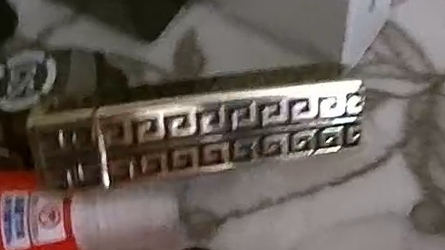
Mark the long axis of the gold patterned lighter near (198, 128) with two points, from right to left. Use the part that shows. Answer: (364, 101) and (32, 160)
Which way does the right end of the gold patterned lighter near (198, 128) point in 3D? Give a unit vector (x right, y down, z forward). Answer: [0.97, -0.17, 0.18]
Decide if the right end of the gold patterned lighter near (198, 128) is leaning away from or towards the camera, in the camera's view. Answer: away
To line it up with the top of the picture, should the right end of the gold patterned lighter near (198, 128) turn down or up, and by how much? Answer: turn it 10° down
